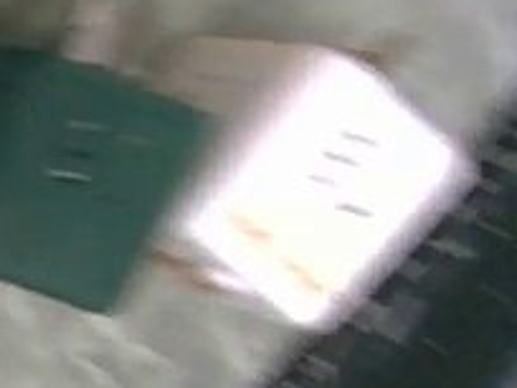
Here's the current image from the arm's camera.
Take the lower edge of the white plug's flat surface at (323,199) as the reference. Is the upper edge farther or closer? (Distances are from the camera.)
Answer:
Closer.
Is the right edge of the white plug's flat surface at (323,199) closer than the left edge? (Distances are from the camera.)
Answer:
Nope.
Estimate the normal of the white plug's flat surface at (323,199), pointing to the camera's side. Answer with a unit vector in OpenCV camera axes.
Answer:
x=0.64, y=0.20, z=-0.74
